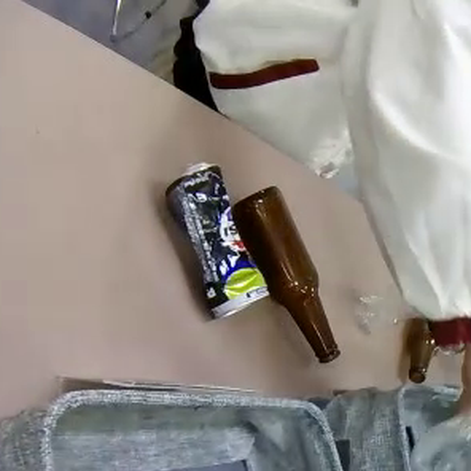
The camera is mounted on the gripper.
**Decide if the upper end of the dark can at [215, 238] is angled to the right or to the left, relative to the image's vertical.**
to the left

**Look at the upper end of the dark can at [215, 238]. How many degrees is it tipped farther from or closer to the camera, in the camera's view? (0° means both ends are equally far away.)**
farther from the camera by 5 deg

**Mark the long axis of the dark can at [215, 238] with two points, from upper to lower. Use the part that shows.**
[187, 169] and [245, 308]

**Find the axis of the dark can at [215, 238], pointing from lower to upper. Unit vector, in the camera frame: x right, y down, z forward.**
(-0.40, -0.91, 0.07)

